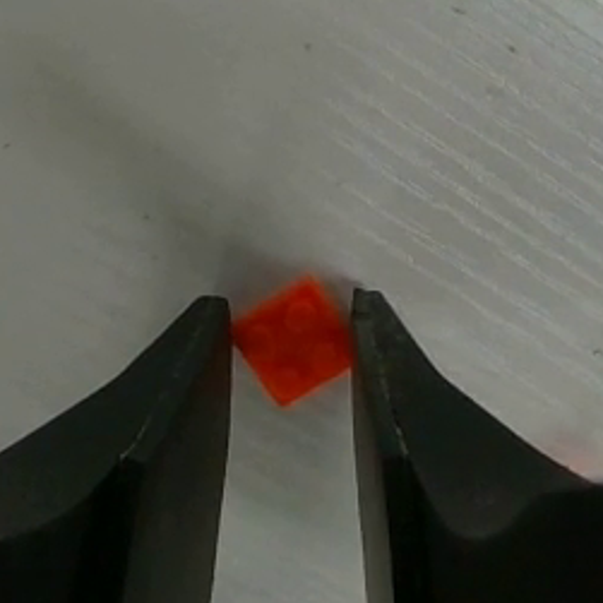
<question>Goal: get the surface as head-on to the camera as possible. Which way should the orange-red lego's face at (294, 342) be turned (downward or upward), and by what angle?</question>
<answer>Turn it 22 deg upward</answer>
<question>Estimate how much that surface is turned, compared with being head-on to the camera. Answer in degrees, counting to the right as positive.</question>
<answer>-3</answer>
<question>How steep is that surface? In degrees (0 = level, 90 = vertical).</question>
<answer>0 deg</answer>
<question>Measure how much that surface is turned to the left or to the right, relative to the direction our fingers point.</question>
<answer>1 deg to the left</answer>
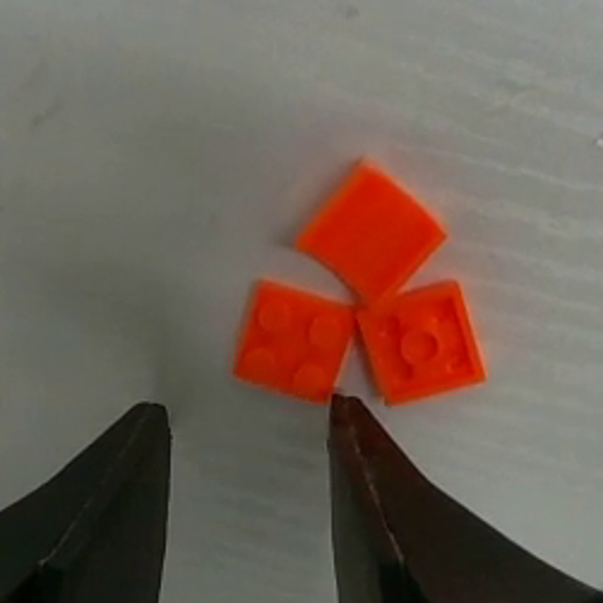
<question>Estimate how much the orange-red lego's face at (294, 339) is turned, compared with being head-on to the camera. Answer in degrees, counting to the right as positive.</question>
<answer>-6</answer>
